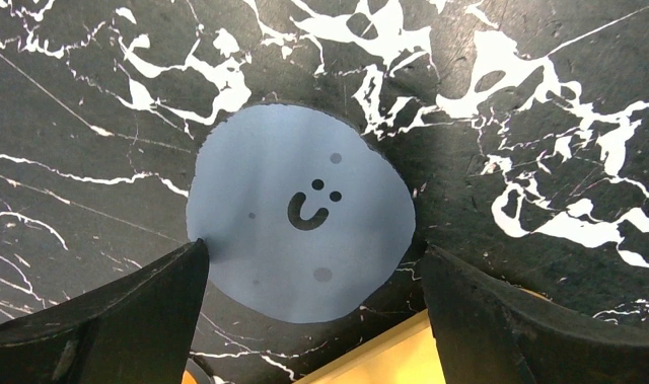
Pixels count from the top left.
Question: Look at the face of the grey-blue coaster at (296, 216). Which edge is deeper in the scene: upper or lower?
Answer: Lower

